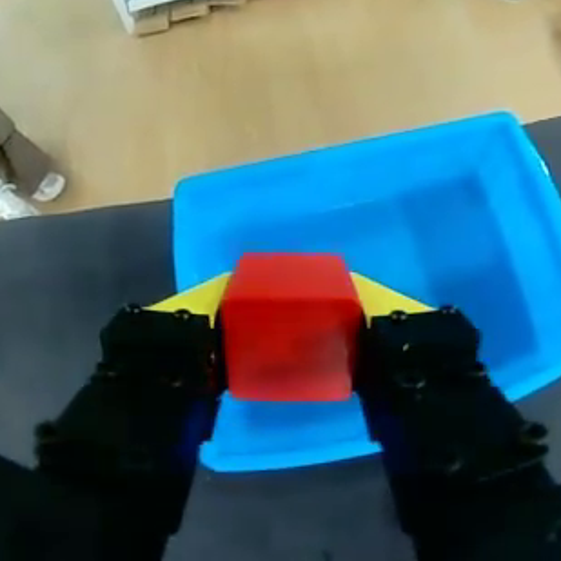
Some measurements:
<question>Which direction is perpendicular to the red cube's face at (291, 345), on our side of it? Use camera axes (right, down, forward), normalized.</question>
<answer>(0.00, 0.34, -0.94)</answer>
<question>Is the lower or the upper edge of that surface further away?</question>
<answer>the lower edge</answer>
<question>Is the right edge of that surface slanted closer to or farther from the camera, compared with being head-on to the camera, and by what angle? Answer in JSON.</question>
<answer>{"direction": "farther", "degrees": 2}</answer>
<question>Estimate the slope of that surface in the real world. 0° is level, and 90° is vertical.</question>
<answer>34 degrees</answer>
